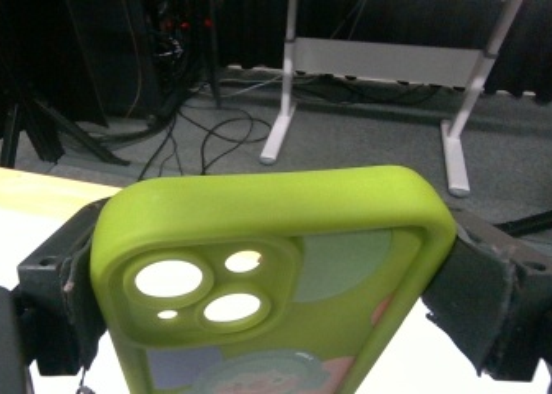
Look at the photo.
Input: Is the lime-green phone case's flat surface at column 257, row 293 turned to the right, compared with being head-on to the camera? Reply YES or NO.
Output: YES
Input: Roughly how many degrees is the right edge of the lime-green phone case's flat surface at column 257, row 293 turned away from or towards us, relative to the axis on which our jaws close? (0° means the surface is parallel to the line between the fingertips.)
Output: Away from us by 8 deg
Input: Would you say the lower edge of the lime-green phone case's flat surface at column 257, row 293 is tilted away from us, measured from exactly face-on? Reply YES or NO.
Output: YES
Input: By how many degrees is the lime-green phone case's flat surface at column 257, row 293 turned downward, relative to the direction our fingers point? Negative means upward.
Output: 19
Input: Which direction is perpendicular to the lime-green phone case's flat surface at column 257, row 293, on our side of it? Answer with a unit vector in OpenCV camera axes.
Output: x=0.24, y=0.59, z=-0.77
